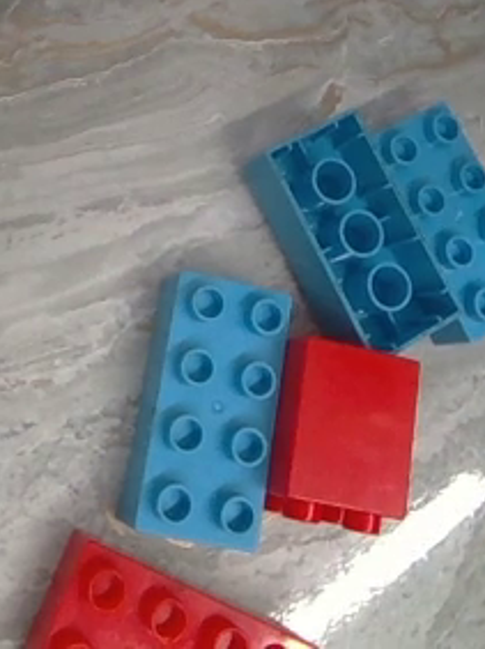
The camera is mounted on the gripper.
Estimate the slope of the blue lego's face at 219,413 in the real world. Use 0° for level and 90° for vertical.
1°
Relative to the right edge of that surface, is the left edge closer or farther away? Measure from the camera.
closer
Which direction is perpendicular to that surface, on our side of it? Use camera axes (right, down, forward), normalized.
x=0.32, y=-0.08, z=-0.94
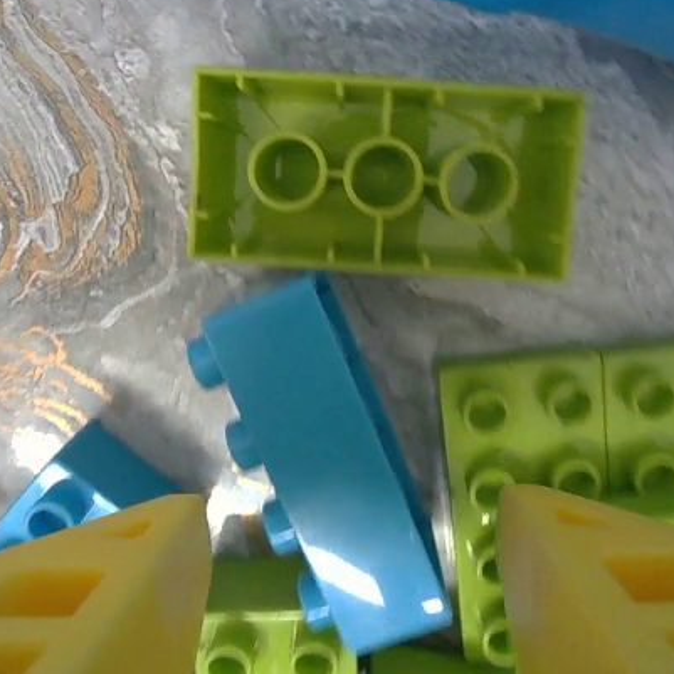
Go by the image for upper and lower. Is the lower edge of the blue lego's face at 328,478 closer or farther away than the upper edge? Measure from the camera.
farther away
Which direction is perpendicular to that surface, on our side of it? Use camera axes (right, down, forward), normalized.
x=-0.01, y=0.25, z=-0.97
